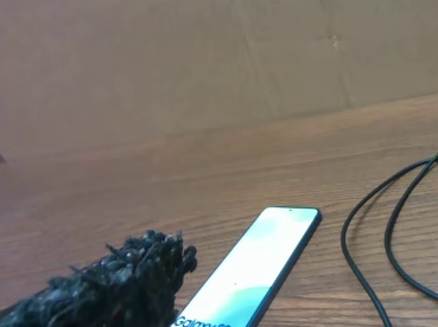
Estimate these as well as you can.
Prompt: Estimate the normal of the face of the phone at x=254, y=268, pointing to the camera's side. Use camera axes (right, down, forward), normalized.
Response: x=-0.40, y=-0.83, z=-0.40

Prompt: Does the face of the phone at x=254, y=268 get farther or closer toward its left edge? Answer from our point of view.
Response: Farther.

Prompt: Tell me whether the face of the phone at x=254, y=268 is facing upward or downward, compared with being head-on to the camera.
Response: Up.

